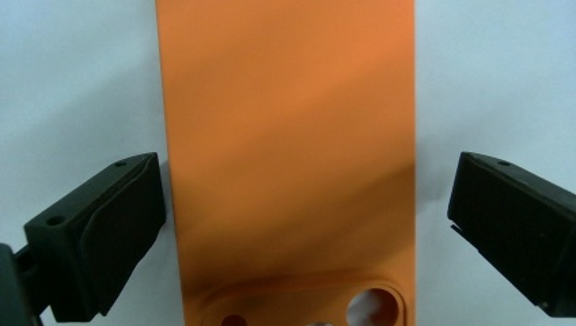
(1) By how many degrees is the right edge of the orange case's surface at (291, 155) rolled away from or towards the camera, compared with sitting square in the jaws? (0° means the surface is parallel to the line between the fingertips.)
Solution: 4 degrees away from the camera
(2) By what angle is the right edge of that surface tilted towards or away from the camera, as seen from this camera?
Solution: 5 degrees away from the camera
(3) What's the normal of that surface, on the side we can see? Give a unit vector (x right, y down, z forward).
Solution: (0.07, 0.11, -0.99)
